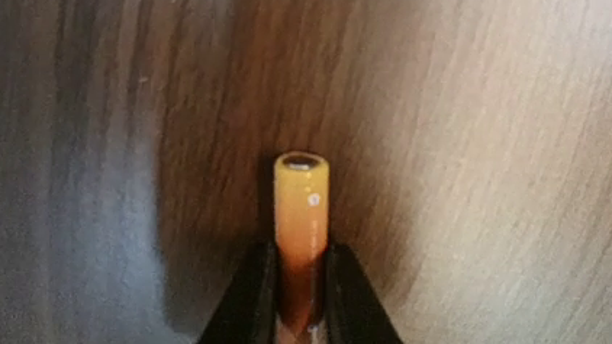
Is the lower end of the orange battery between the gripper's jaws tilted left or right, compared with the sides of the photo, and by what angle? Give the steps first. Ends: lower 302,334; upper 300,153
Result: right by 1 degree
